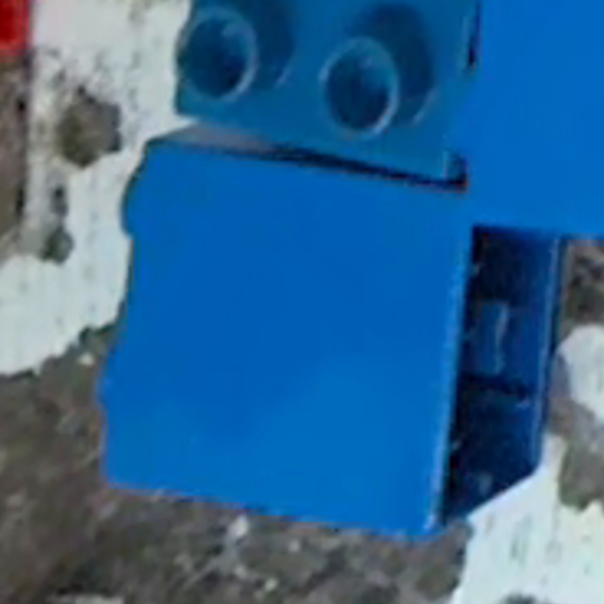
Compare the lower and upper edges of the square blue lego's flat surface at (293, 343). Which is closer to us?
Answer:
Upper
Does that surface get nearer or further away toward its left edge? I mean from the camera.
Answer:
Further away
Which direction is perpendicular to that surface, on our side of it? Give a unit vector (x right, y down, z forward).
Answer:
(-0.65, 0.24, -0.73)
